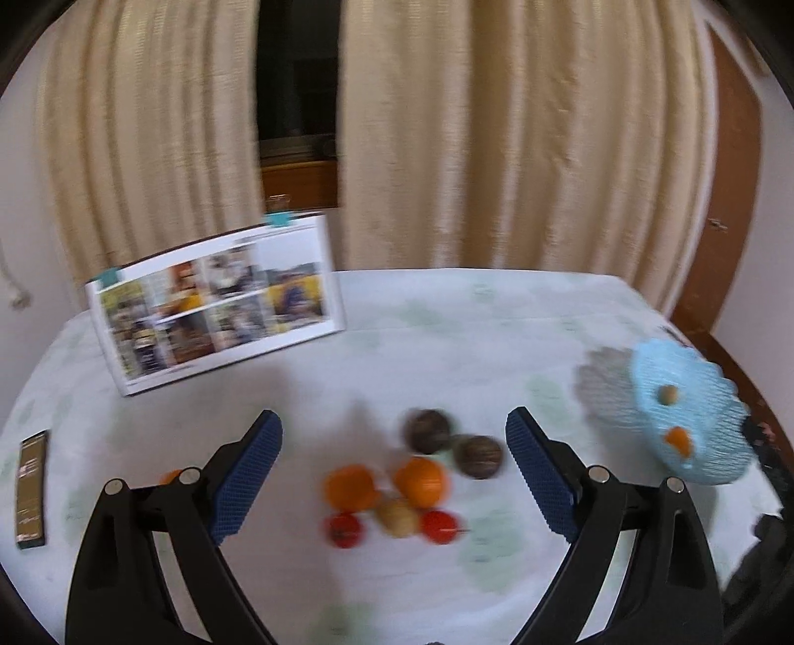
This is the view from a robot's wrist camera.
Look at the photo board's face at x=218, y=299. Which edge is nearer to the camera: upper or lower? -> upper
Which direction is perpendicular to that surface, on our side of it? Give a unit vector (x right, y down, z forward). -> [0.48, 0.25, -0.84]
